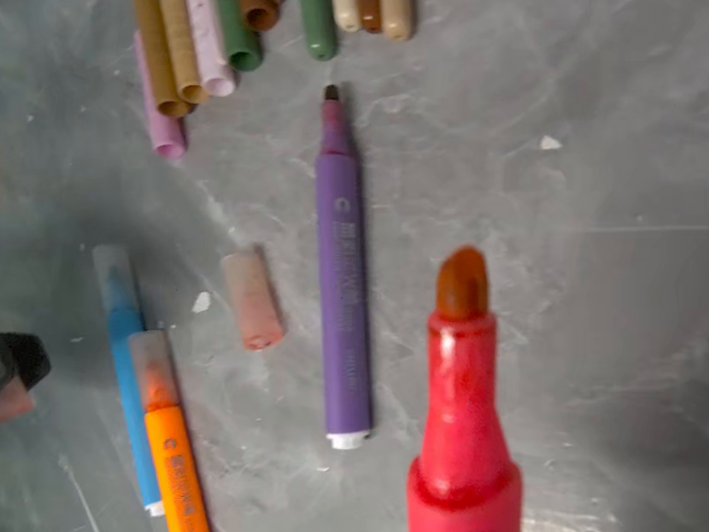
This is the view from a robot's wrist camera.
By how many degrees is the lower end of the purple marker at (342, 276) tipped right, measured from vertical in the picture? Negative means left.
3
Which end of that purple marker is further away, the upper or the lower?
Upper.
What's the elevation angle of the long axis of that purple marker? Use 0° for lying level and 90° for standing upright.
0 degrees.
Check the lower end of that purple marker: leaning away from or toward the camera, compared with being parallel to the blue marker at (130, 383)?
Away.
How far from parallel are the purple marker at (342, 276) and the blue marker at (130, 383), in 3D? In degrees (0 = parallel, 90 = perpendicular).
16 degrees.
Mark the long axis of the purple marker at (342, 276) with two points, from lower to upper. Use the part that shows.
(350, 449) and (334, 85)
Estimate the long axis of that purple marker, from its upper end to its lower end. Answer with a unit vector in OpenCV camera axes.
[0.03, 0.98, -0.18]
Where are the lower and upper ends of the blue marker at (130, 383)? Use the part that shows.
(150, 518) and (110, 245)
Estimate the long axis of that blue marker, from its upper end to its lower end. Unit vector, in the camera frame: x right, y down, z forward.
[0.21, 0.90, -0.38]
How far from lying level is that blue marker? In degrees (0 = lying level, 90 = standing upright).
3 degrees.
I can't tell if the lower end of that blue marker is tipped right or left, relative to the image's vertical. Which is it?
Right.
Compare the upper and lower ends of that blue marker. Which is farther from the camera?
Upper.
